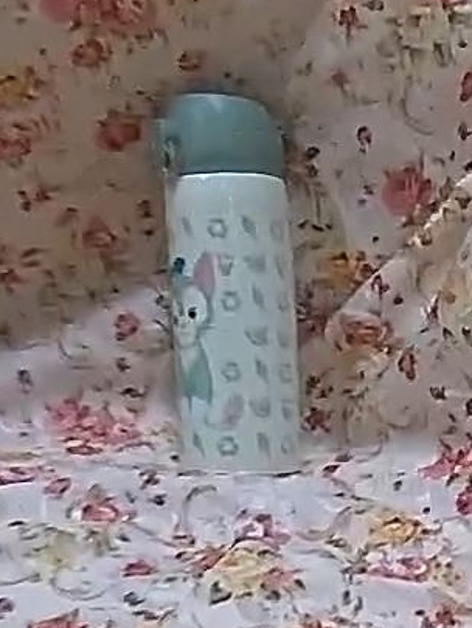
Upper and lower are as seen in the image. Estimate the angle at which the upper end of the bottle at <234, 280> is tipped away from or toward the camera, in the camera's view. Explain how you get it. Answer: Ends: upper <219, 92>; lower <241, 470>
Axis, lower to upper (right, down, forward): (-0.02, -1.00, 0.04)
Result: 4 degrees away
